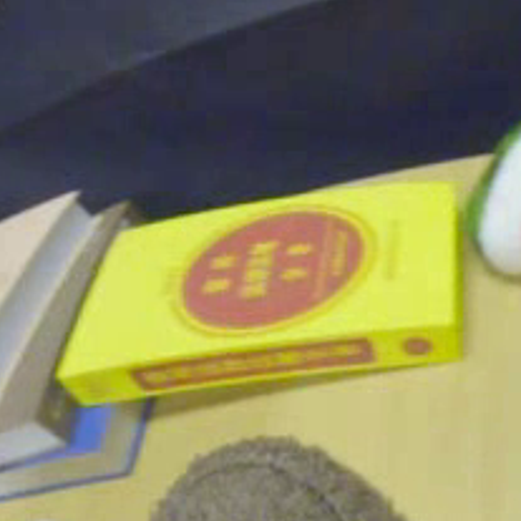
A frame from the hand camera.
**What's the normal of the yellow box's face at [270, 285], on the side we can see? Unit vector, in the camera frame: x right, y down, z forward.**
(-0.31, -0.72, -0.62)

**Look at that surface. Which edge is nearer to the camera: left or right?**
The right edge.

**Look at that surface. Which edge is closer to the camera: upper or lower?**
The lower edge.

